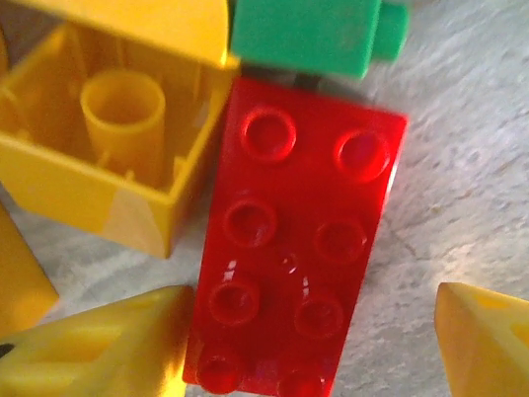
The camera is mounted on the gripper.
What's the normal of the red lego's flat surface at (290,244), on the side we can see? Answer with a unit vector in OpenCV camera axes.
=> x=-0.09, y=0.34, z=-0.94
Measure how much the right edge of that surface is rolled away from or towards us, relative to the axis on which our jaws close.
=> Away from us by 2 deg.
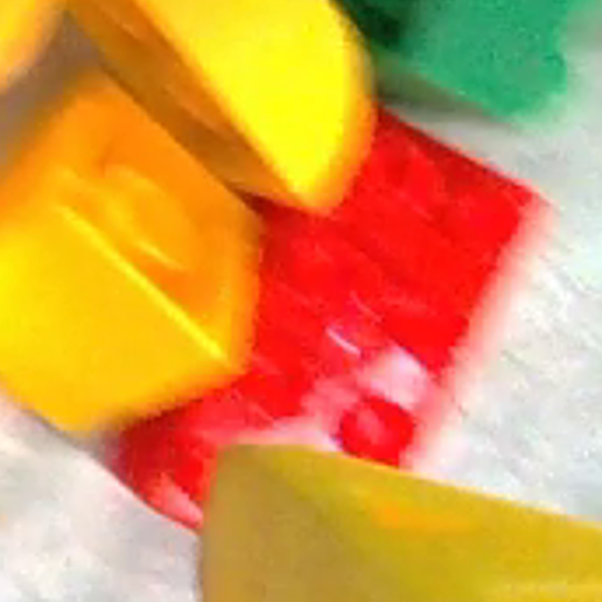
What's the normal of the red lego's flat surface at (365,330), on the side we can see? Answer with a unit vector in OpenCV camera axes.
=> x=0.47, y=0.22, z=-0.85
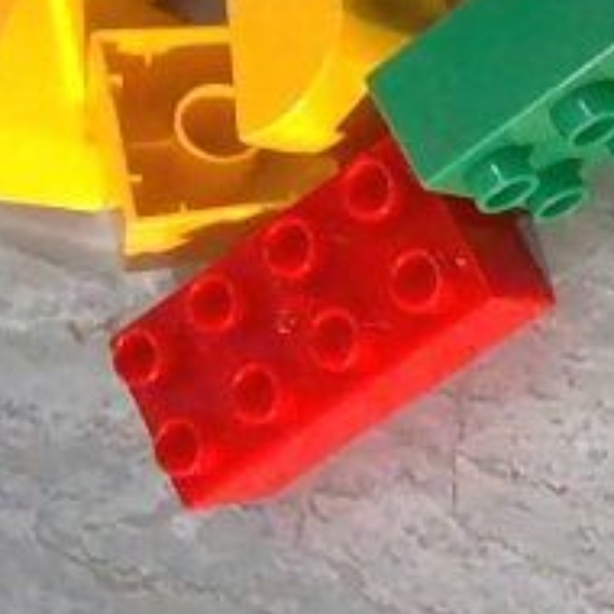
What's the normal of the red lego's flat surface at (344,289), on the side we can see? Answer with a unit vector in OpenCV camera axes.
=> x=-0.60, y=0.01, z=-0.80
